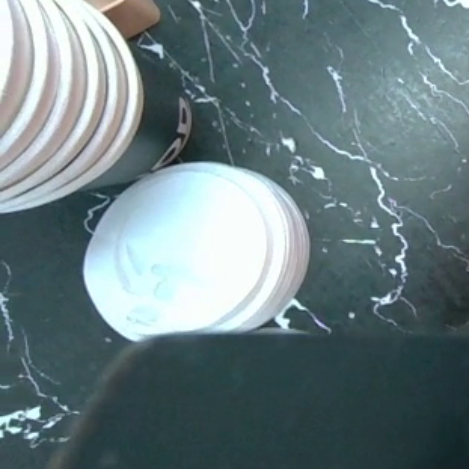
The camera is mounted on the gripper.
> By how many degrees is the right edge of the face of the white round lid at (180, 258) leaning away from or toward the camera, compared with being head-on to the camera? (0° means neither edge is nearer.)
21° toward
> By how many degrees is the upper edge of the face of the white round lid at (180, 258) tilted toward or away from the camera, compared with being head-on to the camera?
2° away
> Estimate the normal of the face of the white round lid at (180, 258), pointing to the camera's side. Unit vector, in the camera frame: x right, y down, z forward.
(-0.31, -0.06, -0.95)
